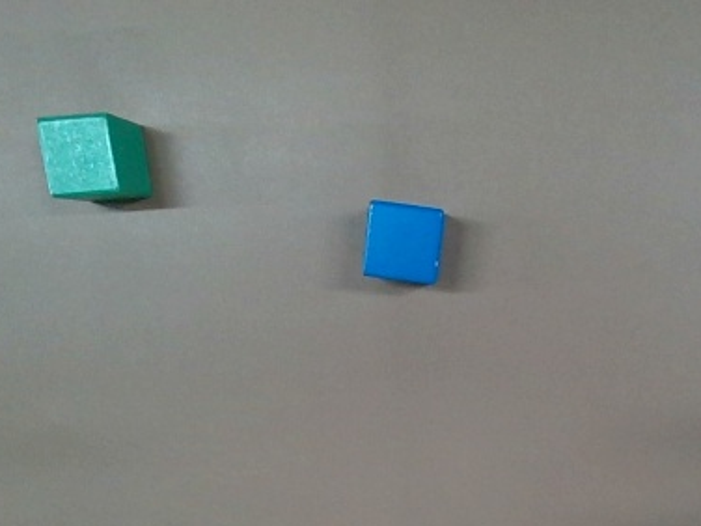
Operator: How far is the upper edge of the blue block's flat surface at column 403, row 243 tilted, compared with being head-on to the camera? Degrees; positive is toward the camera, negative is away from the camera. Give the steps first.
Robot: Normal (right, down, forward): (-0.17, 0.04, -0.98)
Result: 1
